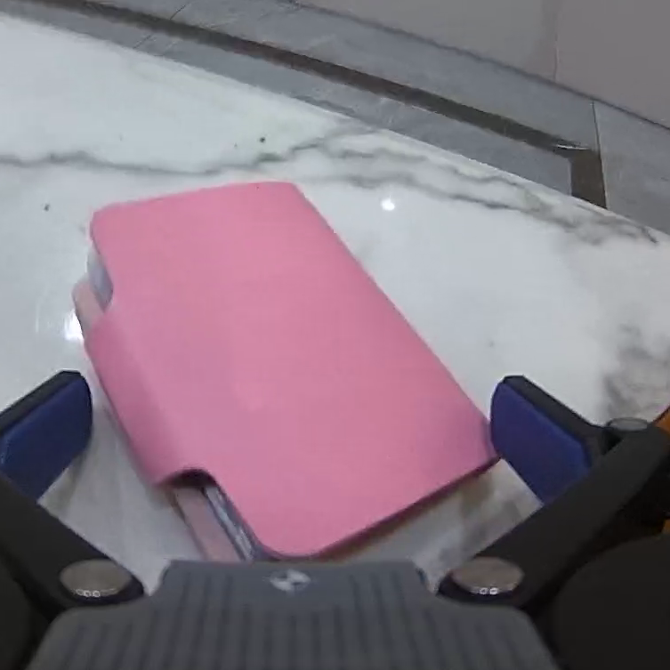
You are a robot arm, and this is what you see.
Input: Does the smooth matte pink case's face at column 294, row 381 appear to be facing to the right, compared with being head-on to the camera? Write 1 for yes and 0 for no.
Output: 1
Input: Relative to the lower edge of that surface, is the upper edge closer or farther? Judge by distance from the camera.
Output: farther
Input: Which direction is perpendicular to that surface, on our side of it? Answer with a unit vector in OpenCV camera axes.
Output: (0.26, -0.59, -0.76)
